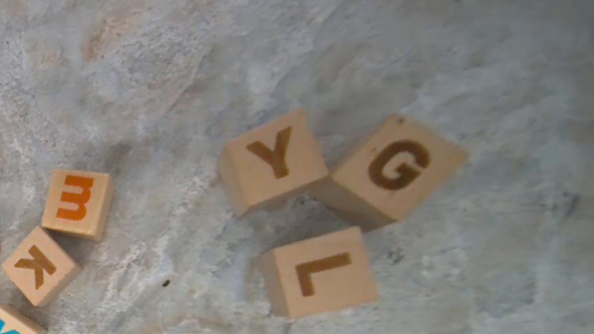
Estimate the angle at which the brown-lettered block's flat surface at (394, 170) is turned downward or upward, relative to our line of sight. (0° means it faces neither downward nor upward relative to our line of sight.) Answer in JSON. {"direction": "up", "degrees": 12}
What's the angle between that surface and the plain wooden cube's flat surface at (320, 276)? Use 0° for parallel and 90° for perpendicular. 1°.
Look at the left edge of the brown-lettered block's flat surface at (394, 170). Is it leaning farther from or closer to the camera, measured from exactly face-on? Closer.
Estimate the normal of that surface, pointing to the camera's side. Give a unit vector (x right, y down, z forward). [0.20, -0.23, -0.95]
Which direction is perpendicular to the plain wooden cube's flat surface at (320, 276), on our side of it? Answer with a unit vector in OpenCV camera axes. [0.19, -0.21, -0.96]
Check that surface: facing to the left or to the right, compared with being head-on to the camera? Right.
